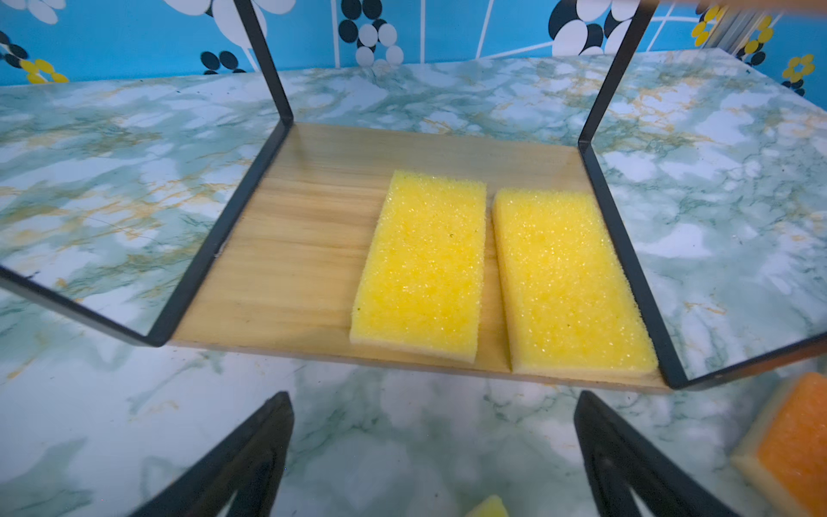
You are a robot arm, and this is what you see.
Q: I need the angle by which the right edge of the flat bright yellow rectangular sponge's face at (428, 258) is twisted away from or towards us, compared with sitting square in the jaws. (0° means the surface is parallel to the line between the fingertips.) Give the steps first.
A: Normal (right, down, forward): [-0.01, -0.54, -0.84]
Line between the fingertips: [1.00, 0.00, -0.05]
Result: 2° away
